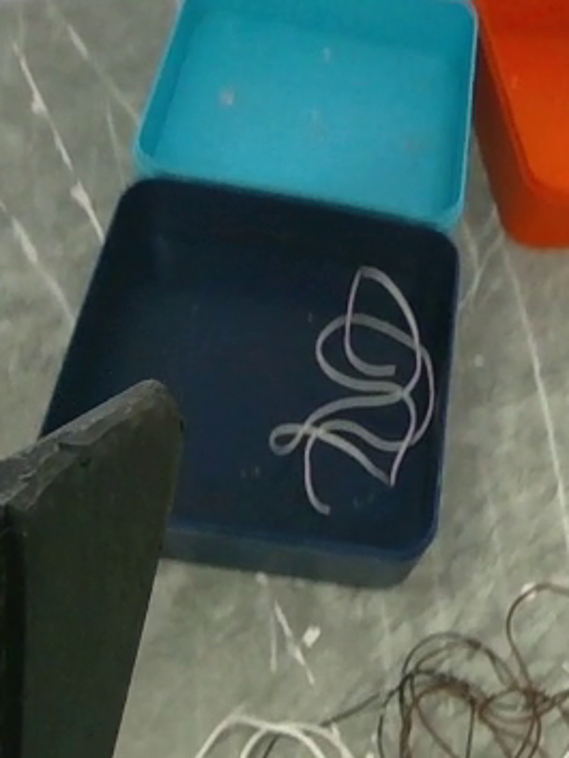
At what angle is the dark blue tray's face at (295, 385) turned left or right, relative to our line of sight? 4 deg right
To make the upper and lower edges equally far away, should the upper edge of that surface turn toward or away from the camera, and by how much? turn it 25 deg toward the camera
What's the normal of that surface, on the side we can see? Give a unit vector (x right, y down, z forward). (0.05, -0.43, -0.90)
